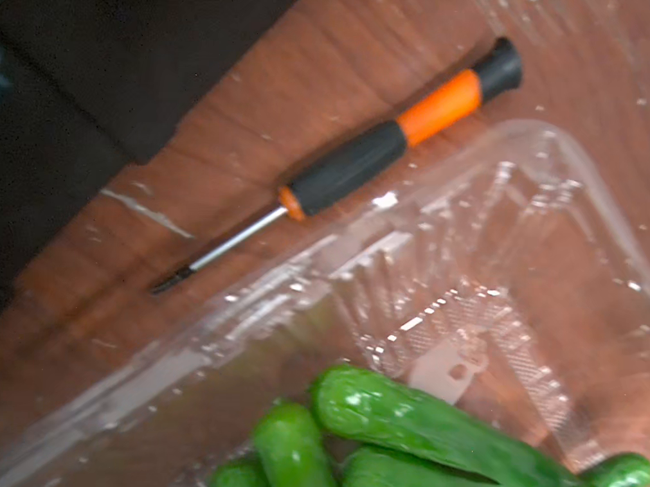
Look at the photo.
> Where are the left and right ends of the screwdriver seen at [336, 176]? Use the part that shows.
[152, 295] and [520, 59]
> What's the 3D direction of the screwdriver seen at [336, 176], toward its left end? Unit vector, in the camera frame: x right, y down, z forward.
x=-0.84, y=0.54, z=0.04
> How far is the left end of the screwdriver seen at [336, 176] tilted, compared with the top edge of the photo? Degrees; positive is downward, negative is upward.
33
